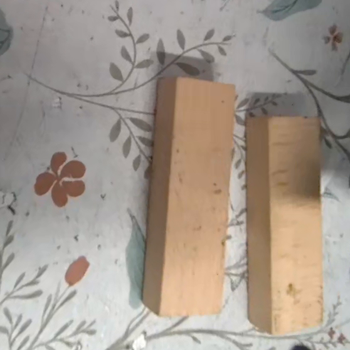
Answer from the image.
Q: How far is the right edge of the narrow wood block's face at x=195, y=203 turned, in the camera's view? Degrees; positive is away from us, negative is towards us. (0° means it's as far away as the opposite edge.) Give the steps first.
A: Normal (right, down, forward): x=0.48, y=0.09, z=-0.87
Result: 31
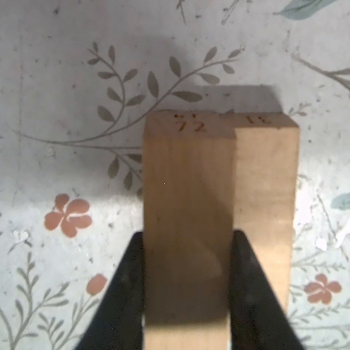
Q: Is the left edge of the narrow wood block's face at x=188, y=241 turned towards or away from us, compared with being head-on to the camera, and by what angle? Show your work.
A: Normal (right, down, forward): x=0.02, y=0.47, z=-0.89
Result: 4° towards
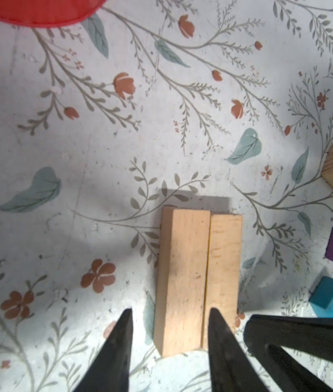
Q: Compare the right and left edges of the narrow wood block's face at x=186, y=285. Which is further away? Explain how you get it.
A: Normal (right, down, forward): x=0.42, y=0.05, z=-0.90
Result: right
